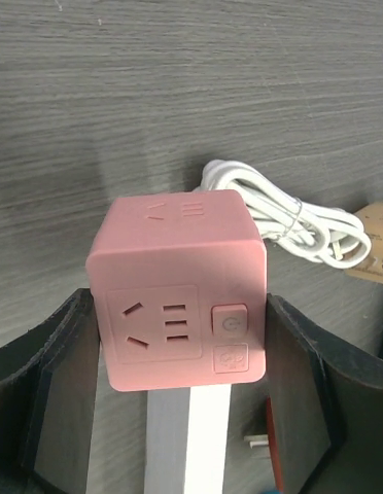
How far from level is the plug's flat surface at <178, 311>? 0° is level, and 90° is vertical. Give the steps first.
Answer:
Normal (right, down, forward): (0.01, 0.36, -0.93)
Up: (0.61, 0.17, -0.77)
Result: 38°
